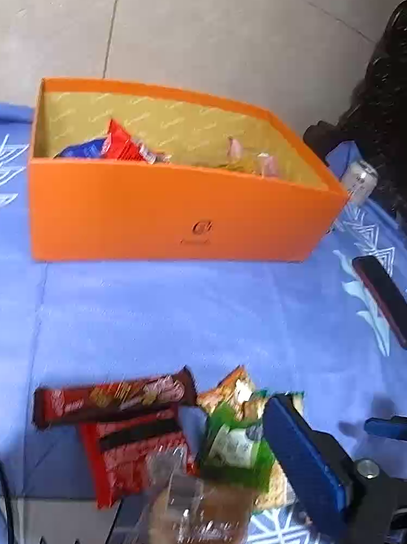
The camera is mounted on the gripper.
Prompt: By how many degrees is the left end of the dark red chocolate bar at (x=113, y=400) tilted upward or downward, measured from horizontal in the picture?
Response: down by 10°

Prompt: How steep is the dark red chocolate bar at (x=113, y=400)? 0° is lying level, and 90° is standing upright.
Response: 1°

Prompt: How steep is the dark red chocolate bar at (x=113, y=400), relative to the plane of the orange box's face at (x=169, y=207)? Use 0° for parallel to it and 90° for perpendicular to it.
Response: 4°

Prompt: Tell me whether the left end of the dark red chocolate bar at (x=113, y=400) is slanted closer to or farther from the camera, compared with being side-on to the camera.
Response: closer

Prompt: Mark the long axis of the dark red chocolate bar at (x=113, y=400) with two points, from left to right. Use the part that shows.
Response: (x=32, y=412) and (x=194, y=385)

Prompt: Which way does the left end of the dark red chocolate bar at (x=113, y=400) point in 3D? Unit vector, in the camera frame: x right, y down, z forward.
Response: (-0.87, 0.06, -0.48)

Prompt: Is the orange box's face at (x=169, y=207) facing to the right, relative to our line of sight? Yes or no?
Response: yes

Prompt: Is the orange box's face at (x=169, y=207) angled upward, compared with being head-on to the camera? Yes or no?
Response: no

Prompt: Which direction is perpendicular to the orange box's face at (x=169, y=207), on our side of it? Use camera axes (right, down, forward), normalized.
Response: (0.28, 0.78, -0.56)

